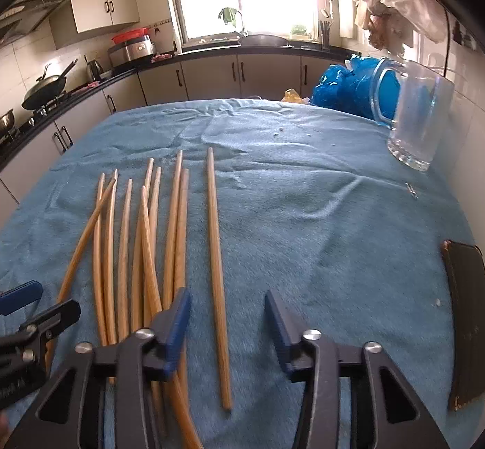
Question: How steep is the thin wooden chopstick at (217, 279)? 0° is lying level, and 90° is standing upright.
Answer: 1 degree

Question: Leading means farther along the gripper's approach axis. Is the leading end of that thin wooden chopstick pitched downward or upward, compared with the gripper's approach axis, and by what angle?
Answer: upward by 40 degrees

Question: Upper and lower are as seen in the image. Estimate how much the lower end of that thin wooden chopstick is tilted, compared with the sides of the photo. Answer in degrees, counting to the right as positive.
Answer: 4

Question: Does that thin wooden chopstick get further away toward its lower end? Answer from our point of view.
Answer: no

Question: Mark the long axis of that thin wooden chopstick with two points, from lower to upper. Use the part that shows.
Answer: (227, 409) and (210, 147)

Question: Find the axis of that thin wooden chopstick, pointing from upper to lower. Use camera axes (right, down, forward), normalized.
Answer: [0.12, 0.78, -0.61]

